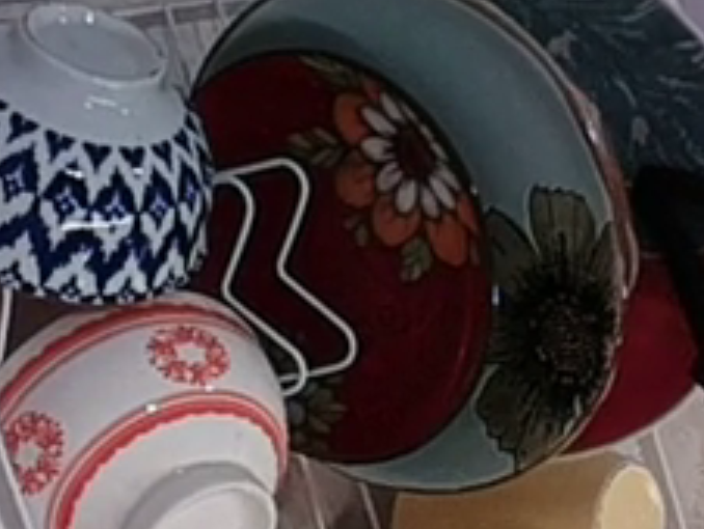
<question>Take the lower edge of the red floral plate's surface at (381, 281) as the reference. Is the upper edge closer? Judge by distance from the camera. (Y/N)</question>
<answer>Y</answer>
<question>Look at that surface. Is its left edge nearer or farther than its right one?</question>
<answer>Farther.</answer>
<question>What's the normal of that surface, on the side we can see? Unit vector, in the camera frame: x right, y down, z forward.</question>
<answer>[-0.62, 0.19, -0.76]</answer>
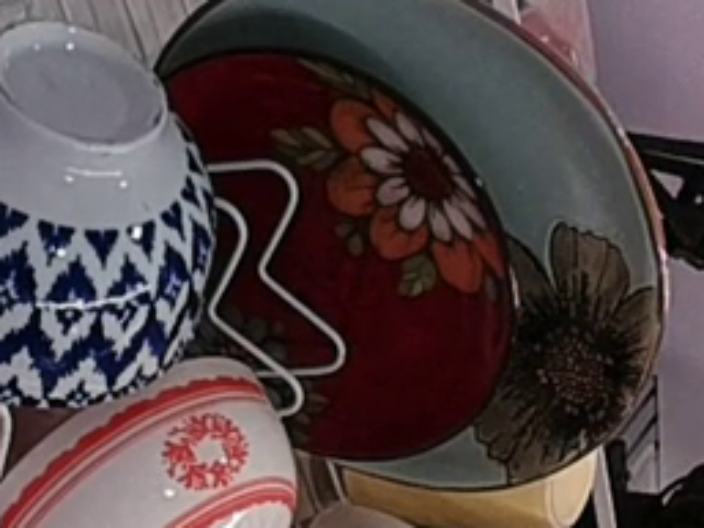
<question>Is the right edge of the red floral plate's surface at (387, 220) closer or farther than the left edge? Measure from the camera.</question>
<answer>Closer.</answer>
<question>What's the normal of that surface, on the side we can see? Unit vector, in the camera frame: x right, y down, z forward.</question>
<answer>[-0.48, 0.42, -0.77]</answer>
